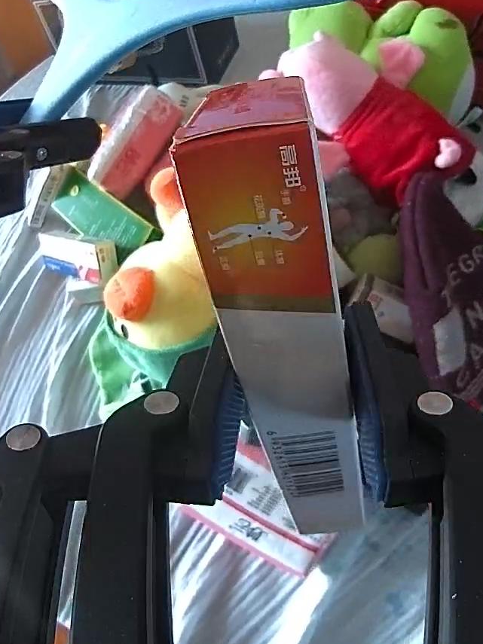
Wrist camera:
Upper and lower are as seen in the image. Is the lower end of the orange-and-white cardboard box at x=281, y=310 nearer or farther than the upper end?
Farther
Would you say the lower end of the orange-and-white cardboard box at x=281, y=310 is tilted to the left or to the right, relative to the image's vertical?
To the right
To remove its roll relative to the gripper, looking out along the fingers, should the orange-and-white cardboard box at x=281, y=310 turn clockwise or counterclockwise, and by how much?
Turn it clockwise by 8 degrees
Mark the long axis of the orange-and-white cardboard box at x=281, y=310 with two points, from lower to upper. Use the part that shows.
x=328, y=532 and x=239, y=83
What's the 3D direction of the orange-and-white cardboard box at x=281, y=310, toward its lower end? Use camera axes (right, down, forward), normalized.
x=0.19, y=0.76, z=0.62
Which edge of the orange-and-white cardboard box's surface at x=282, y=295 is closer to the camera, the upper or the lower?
The upper edge
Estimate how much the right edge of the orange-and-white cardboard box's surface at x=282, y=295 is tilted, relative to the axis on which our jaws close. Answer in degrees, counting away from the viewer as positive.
0
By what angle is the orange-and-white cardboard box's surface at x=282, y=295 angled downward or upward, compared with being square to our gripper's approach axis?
Downward by 9 degrees
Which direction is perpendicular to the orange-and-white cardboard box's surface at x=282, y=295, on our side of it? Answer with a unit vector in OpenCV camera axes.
x=-0.10, y=0.64, z=-0.76
